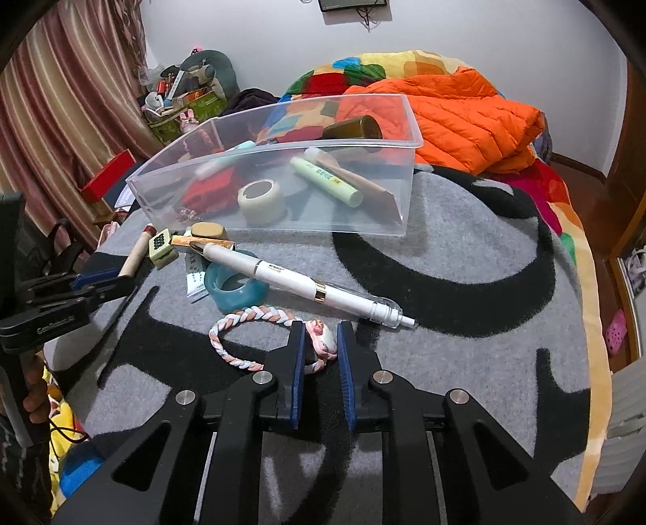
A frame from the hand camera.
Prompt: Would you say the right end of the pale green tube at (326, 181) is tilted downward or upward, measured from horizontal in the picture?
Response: down

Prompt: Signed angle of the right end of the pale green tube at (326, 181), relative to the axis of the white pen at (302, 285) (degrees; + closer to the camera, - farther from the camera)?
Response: -21

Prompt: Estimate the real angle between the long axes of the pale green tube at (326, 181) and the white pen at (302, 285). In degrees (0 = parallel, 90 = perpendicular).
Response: 27°

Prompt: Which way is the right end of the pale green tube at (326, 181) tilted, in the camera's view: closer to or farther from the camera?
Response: farther

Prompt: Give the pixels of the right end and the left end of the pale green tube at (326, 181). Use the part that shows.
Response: (361, 203) and (290, 160)

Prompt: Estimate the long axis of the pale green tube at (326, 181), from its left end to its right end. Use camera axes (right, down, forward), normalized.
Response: [0.84, 0.45, 0.30]

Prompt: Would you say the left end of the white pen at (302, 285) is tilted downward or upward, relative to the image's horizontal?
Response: up

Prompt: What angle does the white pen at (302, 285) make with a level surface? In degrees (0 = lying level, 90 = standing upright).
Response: 14°

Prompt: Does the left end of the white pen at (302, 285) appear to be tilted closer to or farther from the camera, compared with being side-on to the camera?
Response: farther

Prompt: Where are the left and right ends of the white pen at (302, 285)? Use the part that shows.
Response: (190, 243) and (415, 323)

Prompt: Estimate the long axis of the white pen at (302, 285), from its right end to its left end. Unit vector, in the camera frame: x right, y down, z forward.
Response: [-0.94, -0.31, 0.14]

